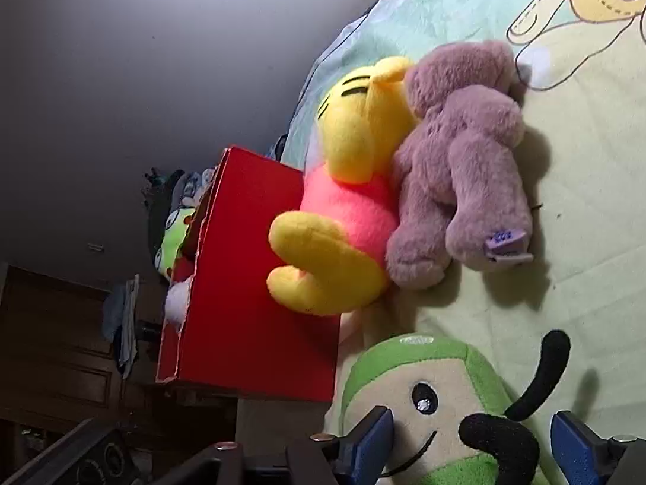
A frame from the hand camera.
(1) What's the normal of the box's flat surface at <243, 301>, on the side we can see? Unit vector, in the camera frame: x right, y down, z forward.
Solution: x=0.44, y=-0.28, z=-0.85
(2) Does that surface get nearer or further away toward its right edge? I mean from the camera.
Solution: Further away
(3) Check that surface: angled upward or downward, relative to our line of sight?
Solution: Upward
